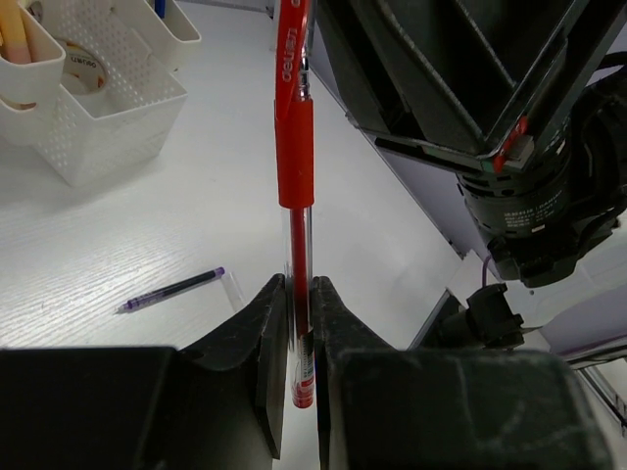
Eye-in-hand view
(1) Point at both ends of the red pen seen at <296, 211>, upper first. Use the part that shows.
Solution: <290, 0> and <303, 407>
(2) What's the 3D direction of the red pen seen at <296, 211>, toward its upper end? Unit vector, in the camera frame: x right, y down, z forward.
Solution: [-0.01, -0.89, -0.46]
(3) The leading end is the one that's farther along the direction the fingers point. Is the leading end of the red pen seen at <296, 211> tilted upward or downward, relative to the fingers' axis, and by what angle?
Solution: up by 67 deg
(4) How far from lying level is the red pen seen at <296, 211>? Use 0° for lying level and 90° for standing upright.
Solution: 48 deg
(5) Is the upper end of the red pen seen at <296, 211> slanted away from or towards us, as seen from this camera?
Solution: towards
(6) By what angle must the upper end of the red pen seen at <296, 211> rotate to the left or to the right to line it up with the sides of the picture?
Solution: turn it right by 2 deg
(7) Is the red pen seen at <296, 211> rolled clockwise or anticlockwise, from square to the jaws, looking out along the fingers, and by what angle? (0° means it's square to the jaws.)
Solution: 0 deg
